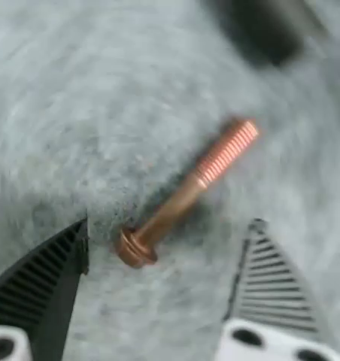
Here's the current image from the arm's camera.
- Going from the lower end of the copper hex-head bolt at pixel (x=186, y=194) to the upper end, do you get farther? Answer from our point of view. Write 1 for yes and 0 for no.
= 0
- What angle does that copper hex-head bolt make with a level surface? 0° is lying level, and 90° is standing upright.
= 1°
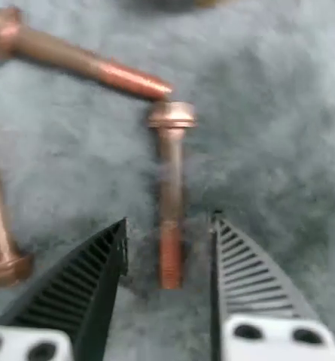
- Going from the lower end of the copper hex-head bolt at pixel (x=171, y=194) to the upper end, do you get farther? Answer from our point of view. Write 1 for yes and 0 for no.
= 0
